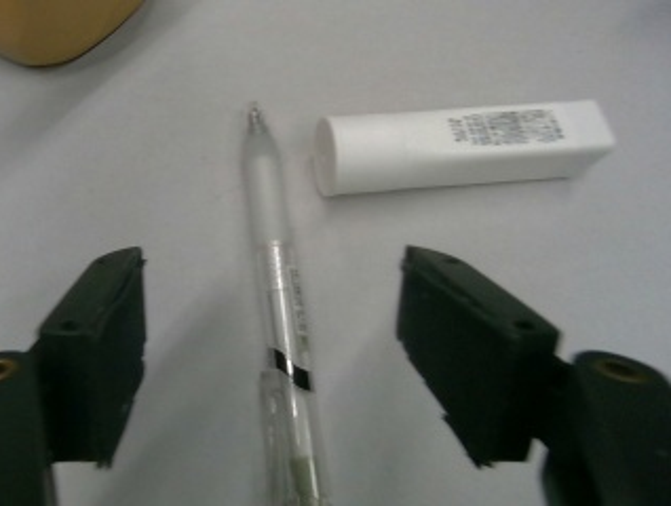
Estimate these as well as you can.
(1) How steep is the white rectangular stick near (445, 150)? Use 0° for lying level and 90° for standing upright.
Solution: 3 degrees
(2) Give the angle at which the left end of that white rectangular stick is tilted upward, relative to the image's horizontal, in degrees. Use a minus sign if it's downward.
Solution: -4
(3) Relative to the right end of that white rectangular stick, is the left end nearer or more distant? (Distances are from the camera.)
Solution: Nearer
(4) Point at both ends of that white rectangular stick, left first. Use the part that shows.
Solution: (313, 159) and (615, 137)
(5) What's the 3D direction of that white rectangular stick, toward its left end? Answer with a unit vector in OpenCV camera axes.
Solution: (-0.94, 0.10, -0.33)
